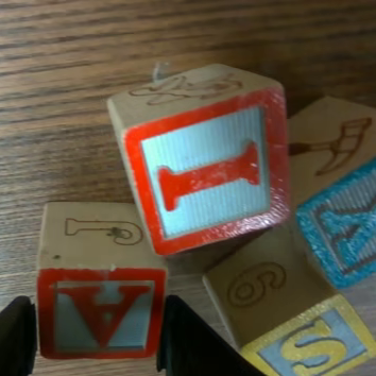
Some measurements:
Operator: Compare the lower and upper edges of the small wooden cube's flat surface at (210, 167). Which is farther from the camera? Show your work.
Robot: Normal (right, down, forward): [0.27, 0.44, -0.85]
Result: lower
